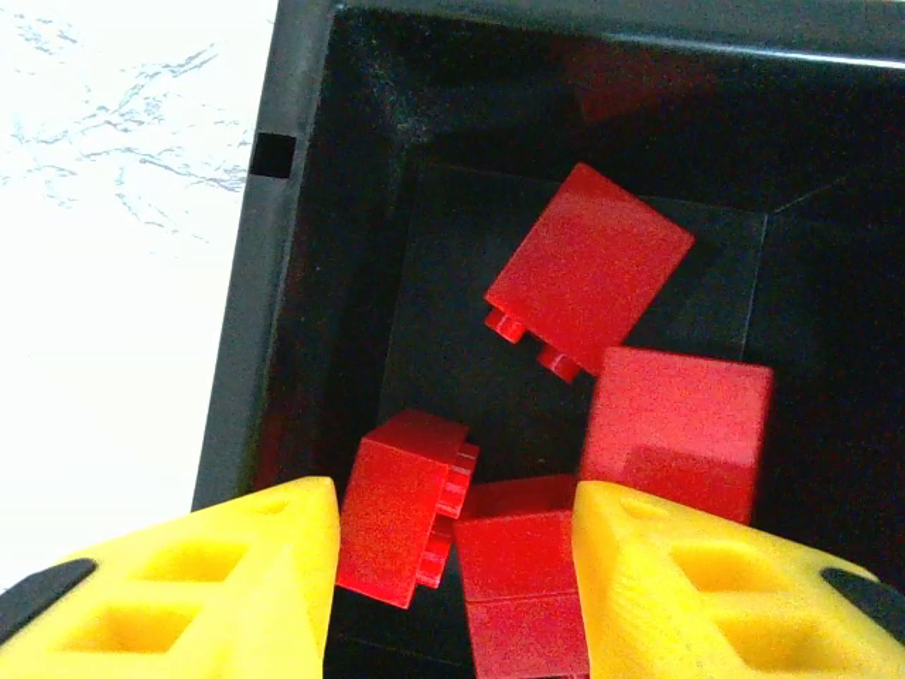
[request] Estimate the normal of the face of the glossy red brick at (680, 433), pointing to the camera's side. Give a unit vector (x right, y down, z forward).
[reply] [-0.17, -0.05, -0.98]
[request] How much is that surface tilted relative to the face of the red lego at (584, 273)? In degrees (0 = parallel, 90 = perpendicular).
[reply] 5°
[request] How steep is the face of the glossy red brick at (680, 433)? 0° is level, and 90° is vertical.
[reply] 3°
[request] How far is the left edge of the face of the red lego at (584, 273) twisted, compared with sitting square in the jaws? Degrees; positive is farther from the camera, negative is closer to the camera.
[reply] 5
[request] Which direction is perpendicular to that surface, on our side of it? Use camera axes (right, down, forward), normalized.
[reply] [-0.11, 0.01, -0.99]
